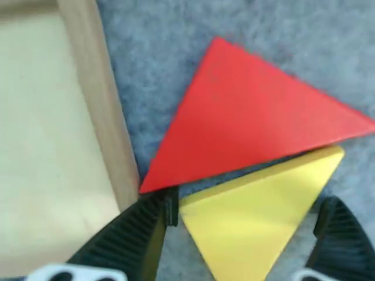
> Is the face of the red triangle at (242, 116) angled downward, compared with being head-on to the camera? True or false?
True
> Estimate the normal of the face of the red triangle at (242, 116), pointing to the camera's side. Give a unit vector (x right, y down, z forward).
[-0.14, 0.30, -0.94]
